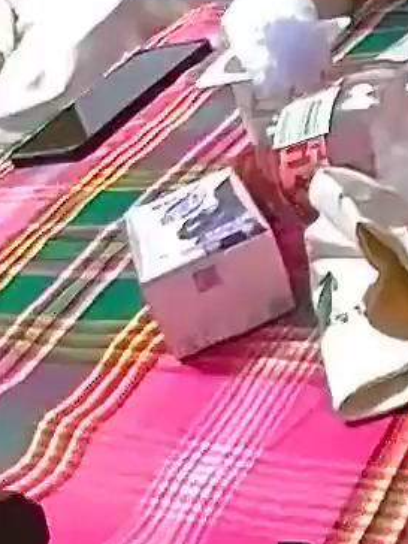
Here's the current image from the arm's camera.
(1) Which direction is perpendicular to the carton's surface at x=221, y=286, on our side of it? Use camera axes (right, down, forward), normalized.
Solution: x=0.14, y=0.40, z=-0.91
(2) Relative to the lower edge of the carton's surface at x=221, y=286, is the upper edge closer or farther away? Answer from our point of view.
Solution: Closer.
